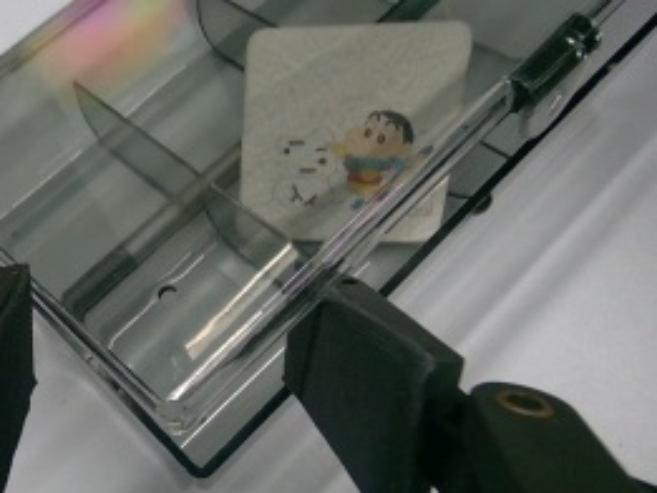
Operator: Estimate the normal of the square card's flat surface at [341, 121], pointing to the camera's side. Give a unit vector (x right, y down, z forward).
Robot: (0.21, 0.22, -0.95)
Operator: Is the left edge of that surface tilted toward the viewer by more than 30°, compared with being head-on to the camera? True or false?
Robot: False.
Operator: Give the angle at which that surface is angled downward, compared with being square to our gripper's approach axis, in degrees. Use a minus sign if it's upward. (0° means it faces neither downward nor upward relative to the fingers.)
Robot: 1
